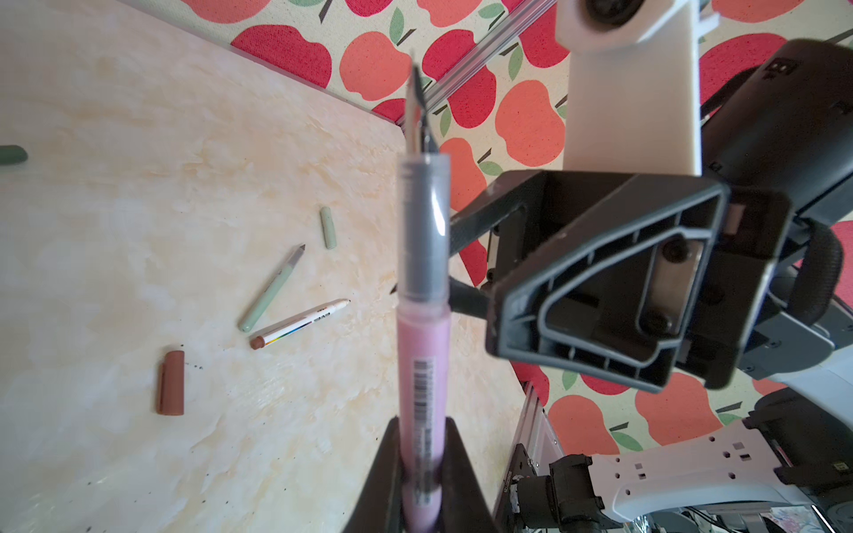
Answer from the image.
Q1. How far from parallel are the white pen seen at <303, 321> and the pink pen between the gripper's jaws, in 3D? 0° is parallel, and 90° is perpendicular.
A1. 84 degrees

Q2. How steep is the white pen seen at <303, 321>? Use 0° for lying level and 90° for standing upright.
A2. 2 degrees

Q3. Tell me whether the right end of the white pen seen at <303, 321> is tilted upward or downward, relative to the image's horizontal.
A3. upward

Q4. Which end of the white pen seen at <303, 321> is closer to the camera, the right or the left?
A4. the left end

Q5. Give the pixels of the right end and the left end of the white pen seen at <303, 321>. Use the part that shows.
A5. <349, 299> and <250, 346>

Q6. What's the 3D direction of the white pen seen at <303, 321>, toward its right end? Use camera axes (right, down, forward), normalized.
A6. (0.41, -0.19, 0.89)

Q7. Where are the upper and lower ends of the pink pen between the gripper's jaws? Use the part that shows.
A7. <421, 67> and <423, 532>

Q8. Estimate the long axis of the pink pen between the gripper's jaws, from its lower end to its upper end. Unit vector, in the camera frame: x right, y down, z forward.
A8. (0.00, -0.95, -0.31)

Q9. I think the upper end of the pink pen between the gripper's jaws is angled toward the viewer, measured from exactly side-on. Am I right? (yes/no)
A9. yes

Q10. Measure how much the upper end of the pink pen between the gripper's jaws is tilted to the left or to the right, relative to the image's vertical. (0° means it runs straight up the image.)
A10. 0 degrees

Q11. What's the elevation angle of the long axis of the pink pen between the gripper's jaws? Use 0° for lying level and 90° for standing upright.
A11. 33 degrees

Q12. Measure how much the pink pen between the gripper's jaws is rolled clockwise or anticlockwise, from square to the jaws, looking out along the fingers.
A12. 0 degrees

